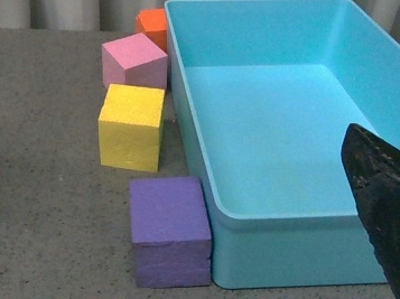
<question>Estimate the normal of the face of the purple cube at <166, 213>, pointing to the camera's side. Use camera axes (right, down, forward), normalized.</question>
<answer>(0.08, -0.71, -0.70)</answer>
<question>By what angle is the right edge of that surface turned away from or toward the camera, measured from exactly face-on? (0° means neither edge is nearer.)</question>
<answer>away from the camera by 3°</answer>
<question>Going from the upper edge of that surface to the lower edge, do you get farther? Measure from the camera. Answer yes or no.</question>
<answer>no</answer>
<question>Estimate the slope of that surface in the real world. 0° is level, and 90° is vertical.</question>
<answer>2°</answer>
